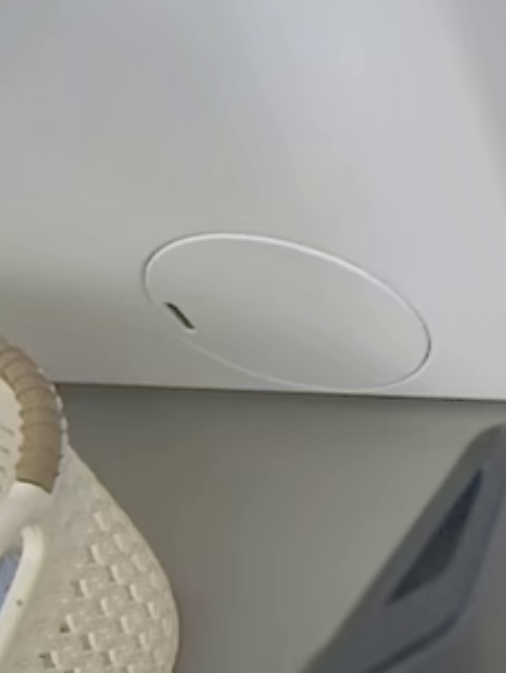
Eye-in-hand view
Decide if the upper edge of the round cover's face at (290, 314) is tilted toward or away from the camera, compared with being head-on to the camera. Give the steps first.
Normal (right, down, forward): x=-0.28, y=0.84, z=-0.46
Result: toward the camera
